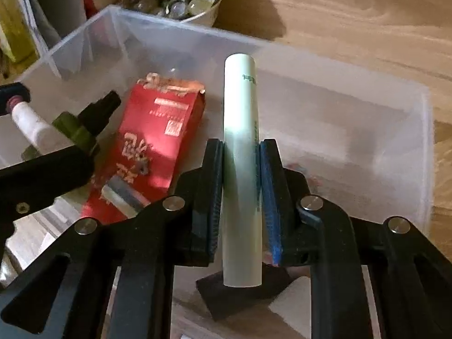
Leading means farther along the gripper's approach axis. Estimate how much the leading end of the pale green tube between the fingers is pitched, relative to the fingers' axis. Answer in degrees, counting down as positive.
-43
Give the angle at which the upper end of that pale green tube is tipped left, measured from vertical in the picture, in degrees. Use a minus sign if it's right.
1
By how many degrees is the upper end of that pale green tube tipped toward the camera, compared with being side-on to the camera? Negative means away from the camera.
-16
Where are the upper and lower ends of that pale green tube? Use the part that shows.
x=239, y=53 and x=242, y=287
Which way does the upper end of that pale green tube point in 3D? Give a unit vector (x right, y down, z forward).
(0.01, -0.97, 0.23)
